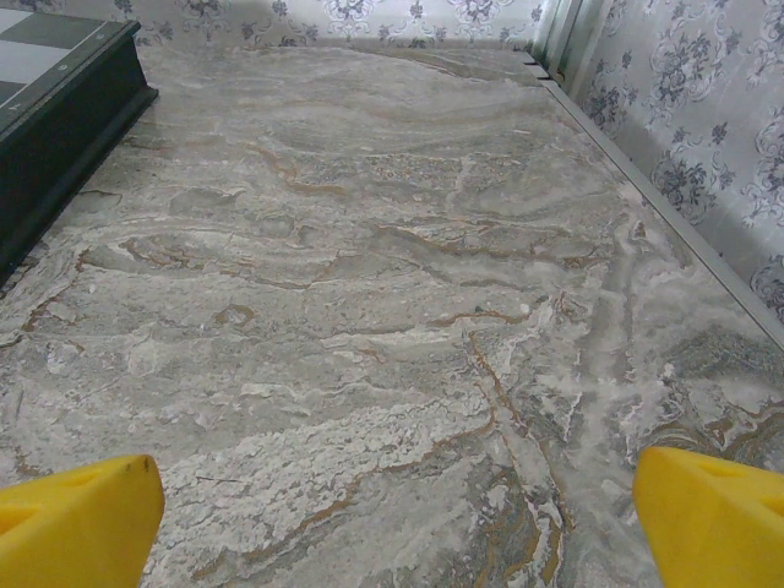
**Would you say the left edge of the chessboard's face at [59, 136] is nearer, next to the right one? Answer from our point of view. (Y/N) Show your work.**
Normal (right, down, forward): x=0.99, y=0.11, z=0.04
Result: Y

